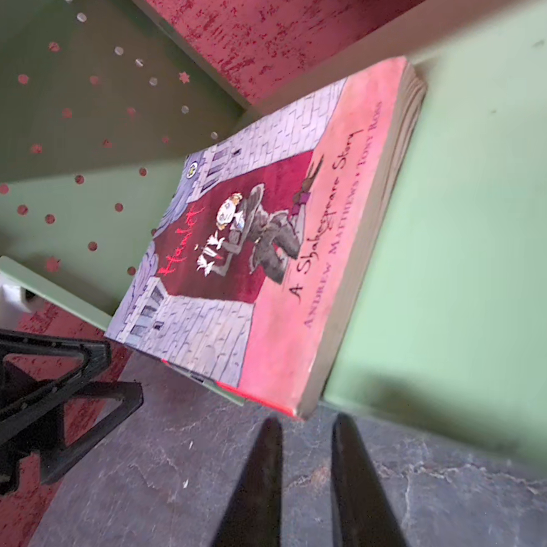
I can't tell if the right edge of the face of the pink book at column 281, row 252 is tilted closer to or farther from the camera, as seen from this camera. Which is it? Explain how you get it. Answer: Normal (right, down, forward): [-0.74, -0.44, -0.51]
Result: Closer.
